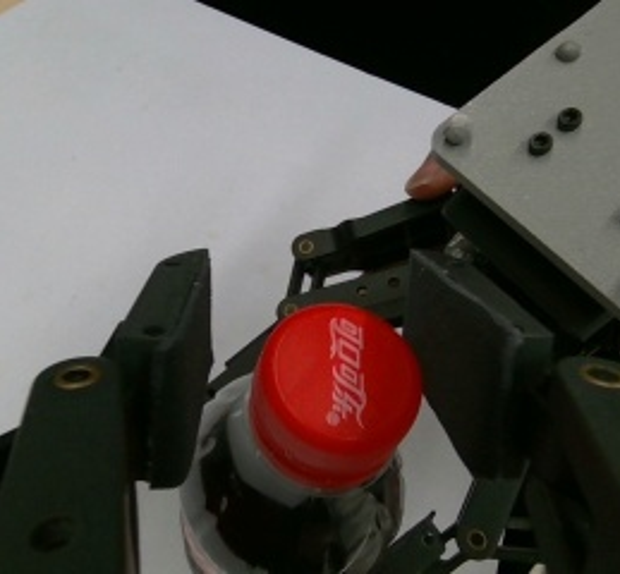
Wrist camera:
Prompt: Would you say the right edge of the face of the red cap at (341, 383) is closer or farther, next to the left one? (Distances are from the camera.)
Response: Farther.

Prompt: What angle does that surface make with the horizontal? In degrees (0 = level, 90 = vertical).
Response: 2°.

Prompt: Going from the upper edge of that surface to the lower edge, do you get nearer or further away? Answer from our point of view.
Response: Nearer.

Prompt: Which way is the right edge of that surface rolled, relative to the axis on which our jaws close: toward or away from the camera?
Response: Away from the camera.

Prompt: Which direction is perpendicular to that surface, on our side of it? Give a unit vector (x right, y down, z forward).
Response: [0.22, -0.56, -0.80]

